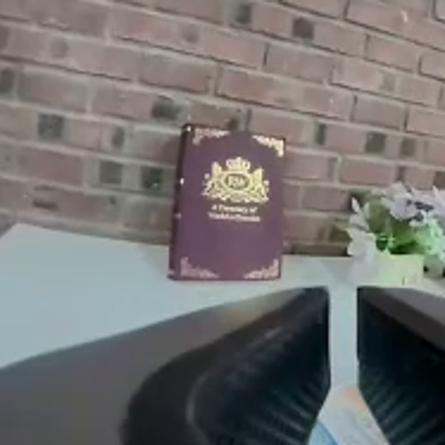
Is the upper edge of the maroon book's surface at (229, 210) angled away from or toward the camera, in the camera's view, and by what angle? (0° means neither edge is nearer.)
2 degrees away
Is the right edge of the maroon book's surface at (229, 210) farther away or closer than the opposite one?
Farther away
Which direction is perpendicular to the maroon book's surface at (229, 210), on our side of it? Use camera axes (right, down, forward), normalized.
(0.20, 0.00, -0.98)
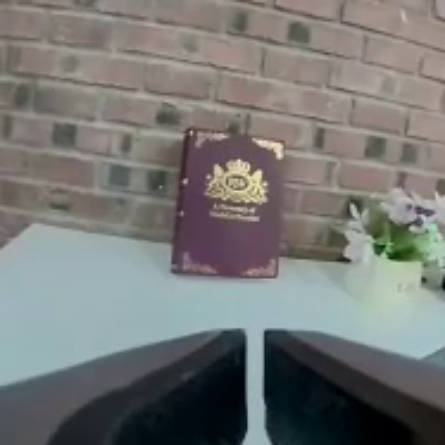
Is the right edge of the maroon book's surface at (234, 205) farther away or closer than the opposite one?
Farther away
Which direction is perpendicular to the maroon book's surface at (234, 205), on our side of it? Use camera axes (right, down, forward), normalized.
(0.20, -0.04, -0.98)
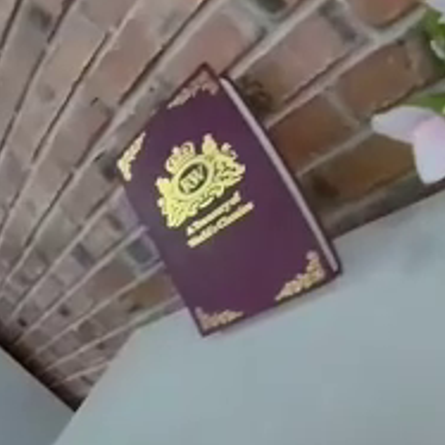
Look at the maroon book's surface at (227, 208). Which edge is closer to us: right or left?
Right
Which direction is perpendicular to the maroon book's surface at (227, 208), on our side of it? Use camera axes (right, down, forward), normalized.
(-0.47, 0.07, -0.88)
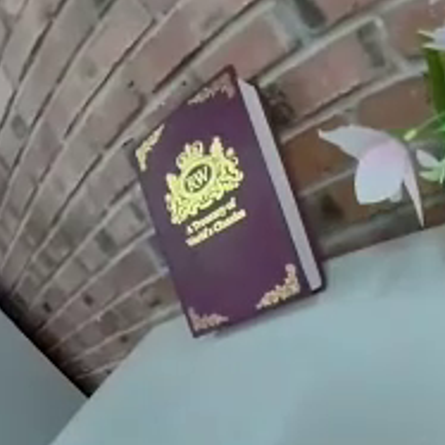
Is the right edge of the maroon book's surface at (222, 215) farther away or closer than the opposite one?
Closer
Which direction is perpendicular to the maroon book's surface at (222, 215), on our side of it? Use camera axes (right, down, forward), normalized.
(-0.63, -0.01, -0.78)
